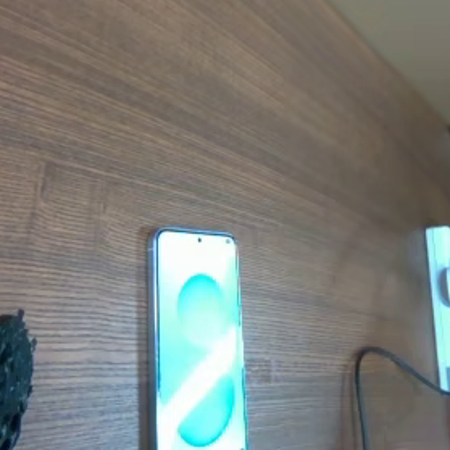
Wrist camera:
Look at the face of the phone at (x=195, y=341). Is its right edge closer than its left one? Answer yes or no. no
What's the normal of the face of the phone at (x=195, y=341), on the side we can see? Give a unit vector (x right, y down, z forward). (0.72, -0.15, -0.67)
